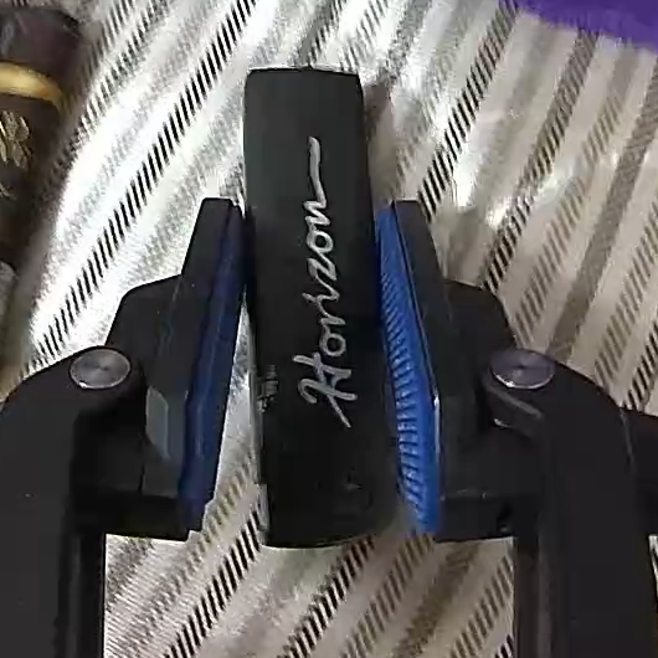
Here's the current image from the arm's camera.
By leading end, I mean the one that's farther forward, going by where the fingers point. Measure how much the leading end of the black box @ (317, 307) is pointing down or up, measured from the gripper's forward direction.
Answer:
45° up
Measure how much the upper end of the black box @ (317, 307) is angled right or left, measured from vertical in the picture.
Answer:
4° left
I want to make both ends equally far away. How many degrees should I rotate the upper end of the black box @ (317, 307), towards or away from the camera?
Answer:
turn it 10° towards the camera
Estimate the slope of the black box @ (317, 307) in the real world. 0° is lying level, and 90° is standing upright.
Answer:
2°
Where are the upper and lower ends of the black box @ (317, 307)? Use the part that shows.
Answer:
(300, 67) and (334, 543)
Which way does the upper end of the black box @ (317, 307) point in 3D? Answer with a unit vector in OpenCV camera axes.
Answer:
[-0.07, -0.99, 0.13]
